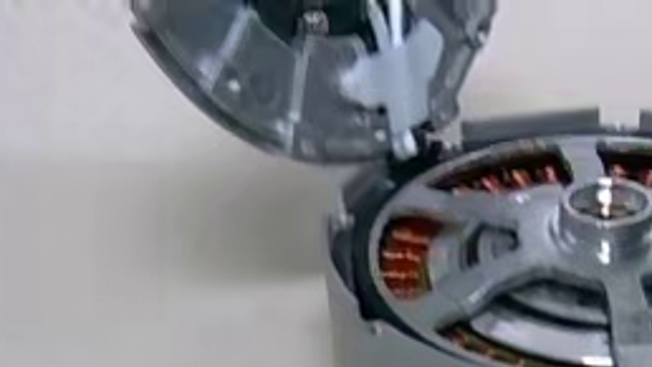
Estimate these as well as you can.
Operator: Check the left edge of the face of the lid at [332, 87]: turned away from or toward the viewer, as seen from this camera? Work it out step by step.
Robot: Normal (right, down, forward): [0.34, 0.04, -0.94]
Result: Toward the viewer.
